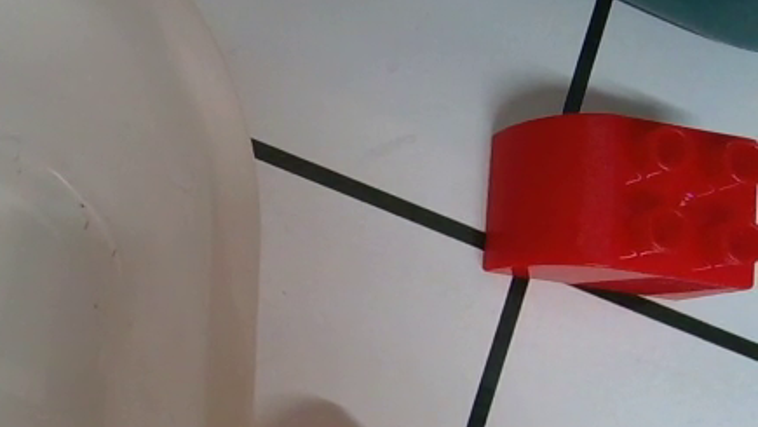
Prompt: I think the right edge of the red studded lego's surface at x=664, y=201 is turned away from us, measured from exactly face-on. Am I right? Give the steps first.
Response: Normal (right, down, forward): [0.28, -0.19, -0.94]
Result: yes

